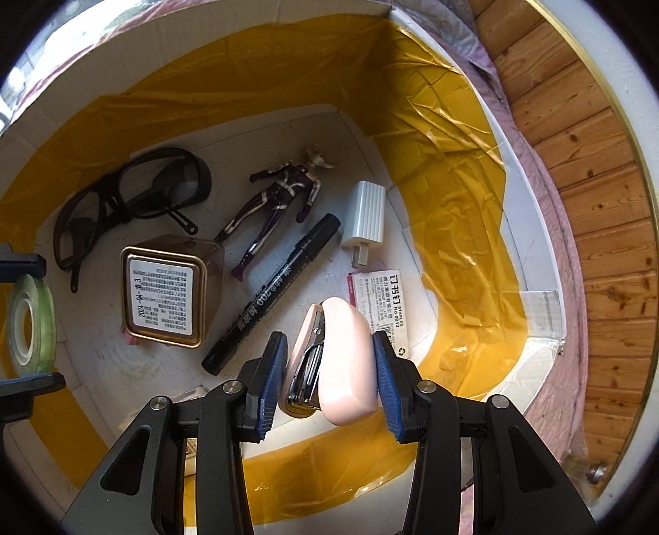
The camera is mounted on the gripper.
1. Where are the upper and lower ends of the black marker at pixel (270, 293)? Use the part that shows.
(336, 217) and (207, 371)
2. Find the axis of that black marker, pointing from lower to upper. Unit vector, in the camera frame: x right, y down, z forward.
x=0.62, y=-0.75, z=0.26
